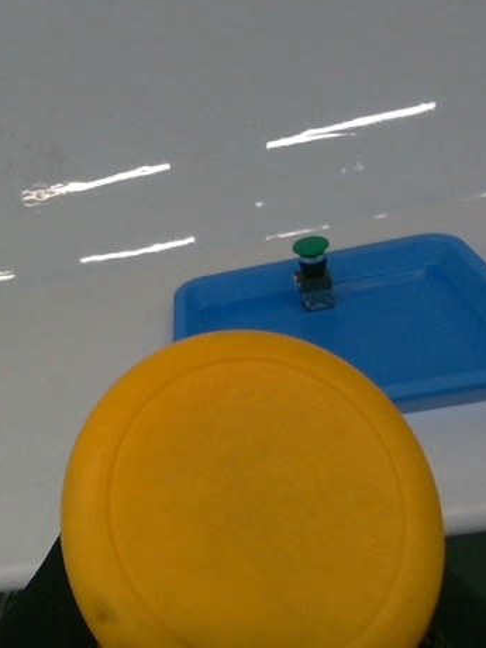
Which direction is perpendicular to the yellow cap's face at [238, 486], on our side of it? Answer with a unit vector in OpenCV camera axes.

(0.08, -0.26, -0.96)

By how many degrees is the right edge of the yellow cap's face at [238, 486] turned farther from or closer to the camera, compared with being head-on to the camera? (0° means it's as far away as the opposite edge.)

Farther by 4 degrees.

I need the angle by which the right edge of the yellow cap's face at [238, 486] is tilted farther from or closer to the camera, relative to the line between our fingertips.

Closer by 2 degrees.

